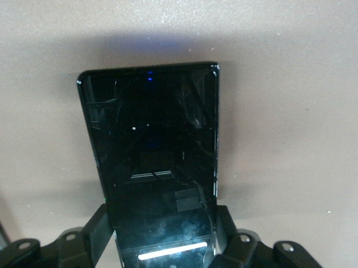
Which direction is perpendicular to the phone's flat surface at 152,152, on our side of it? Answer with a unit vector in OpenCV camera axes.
(0.07, 0.37, -0.93)
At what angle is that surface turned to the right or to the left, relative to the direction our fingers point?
to the right by 4 degrees
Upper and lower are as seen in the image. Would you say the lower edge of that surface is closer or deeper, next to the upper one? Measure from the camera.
deeper
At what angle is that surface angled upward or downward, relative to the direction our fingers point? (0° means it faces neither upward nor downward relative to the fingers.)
downward by 15 degrees
